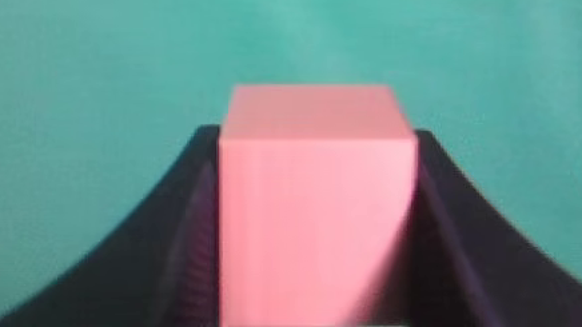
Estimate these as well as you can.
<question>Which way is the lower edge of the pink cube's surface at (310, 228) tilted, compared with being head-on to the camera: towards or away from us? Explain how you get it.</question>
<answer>Normal (right, down, forward): x=-0.02, y=0.29, z=-0.96
Result: Away</answer>
